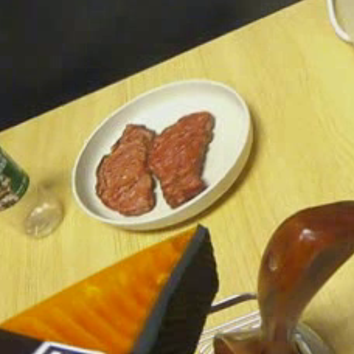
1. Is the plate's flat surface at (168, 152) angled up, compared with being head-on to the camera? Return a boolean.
True
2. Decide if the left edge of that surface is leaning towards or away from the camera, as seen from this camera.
Away from the camera.
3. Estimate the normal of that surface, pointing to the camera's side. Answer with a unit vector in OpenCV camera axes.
[-0.46, -0.57, -0.68]
